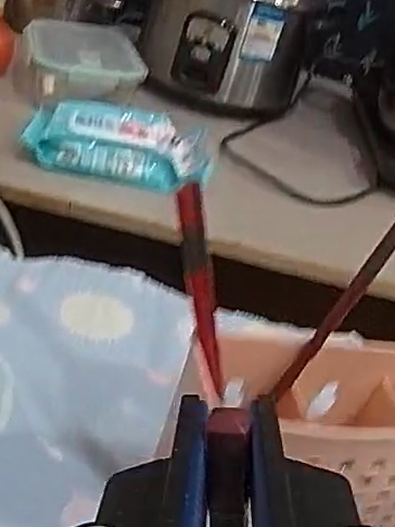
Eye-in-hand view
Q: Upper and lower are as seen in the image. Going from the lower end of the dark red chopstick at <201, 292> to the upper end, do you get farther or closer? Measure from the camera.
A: closer
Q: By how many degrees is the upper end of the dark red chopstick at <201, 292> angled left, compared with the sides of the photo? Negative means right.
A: 9
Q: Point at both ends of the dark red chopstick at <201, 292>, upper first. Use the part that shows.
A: <185, 183> and <218, 400>
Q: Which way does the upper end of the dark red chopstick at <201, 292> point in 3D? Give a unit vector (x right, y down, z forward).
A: [-0.14, -0.93, -0.35]
